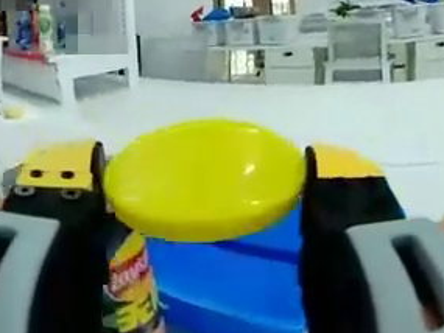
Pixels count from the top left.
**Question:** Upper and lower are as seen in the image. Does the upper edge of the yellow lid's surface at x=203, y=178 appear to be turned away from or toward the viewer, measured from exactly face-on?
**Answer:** away from the viewer

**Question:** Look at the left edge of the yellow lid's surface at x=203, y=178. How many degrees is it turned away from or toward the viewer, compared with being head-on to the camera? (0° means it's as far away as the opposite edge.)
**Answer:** 3 degrees away from the viewer

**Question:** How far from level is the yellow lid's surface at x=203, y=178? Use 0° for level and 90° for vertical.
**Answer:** 17 degrees

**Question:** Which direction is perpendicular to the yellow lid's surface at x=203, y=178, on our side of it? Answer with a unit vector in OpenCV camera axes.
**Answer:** [0.00, -0.72, -0.70]

